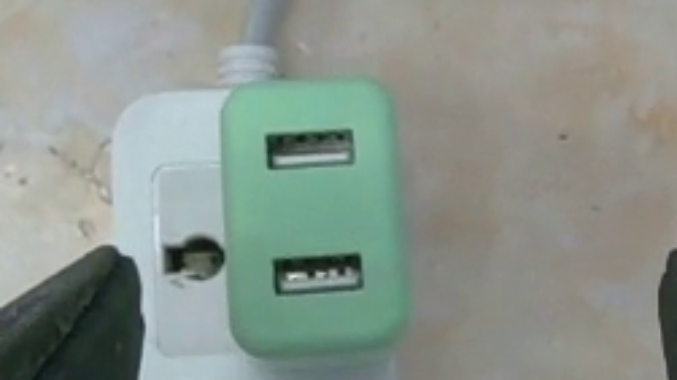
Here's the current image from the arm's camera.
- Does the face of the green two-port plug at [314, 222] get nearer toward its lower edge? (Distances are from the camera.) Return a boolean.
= true
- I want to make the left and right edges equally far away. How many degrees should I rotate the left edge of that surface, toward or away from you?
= 0°
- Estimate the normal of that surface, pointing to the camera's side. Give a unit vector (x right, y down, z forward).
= [0.02, -0.17, -0.99]
